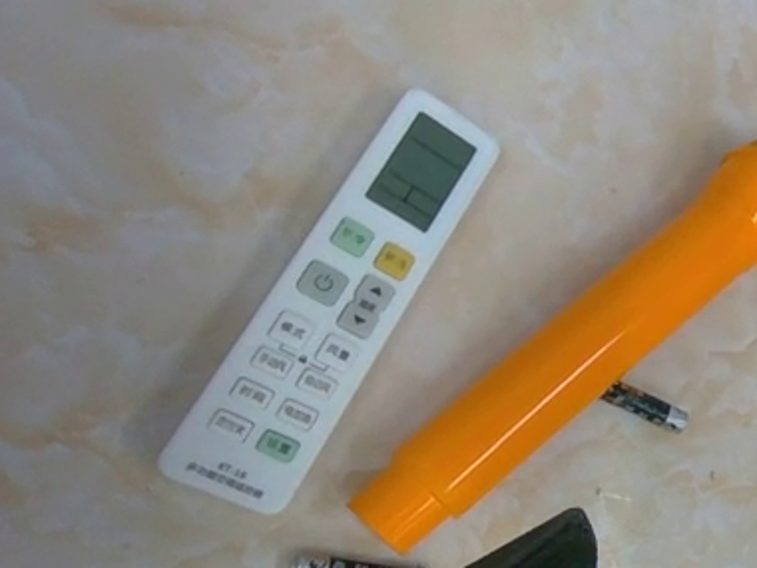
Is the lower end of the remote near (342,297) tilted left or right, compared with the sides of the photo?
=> left
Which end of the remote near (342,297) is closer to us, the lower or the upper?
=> the lower end
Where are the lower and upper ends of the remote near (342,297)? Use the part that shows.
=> (223,498) and (454,110)
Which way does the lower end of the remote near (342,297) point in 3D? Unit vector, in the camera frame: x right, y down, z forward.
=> (-0.46, 0.85, -0.26)
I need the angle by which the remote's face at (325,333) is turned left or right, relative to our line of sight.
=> 6° right
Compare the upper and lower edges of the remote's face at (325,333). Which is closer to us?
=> the lower edge
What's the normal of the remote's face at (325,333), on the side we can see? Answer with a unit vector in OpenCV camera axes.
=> (0.16, -0.20, -0.97)
